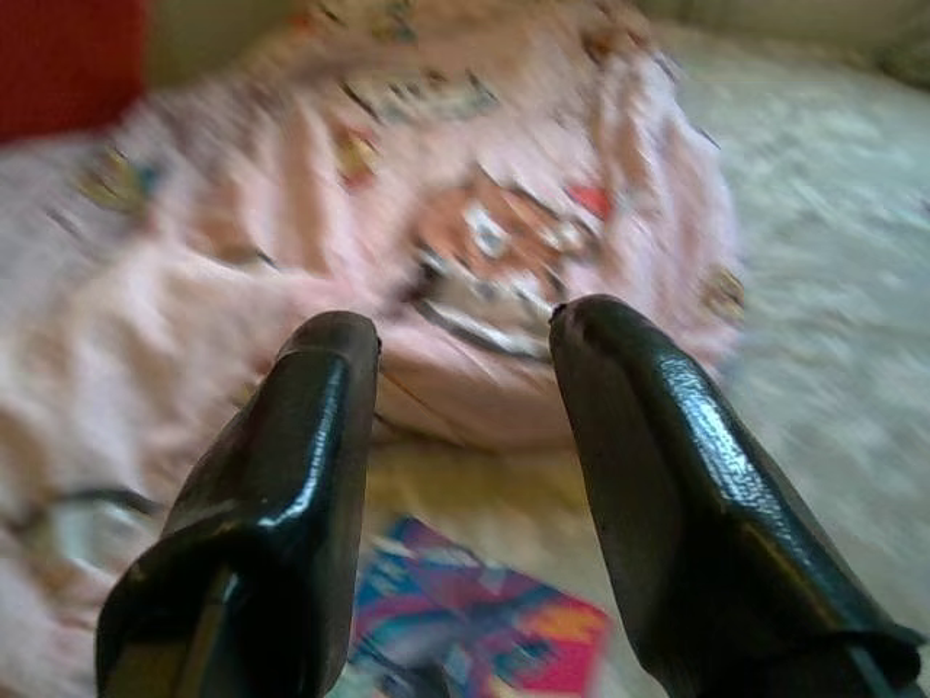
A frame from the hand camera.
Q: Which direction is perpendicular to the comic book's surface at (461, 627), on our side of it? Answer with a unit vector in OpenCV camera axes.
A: (0.11, -0.68, -0.73)
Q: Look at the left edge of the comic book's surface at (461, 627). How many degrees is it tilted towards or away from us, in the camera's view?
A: 7° towards us.
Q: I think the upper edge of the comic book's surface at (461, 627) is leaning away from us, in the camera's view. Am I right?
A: Yep.
